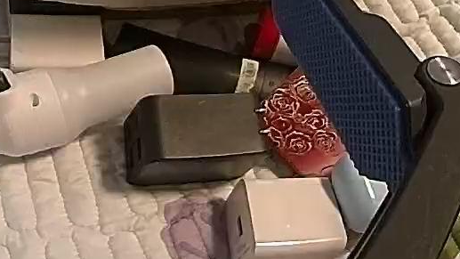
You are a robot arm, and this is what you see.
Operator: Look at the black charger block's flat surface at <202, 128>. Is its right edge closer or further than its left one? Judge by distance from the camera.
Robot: Further.
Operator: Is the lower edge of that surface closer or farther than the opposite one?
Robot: Closer.
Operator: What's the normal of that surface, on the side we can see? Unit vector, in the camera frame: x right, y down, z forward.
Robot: [0.37, -0.37, -0.85]
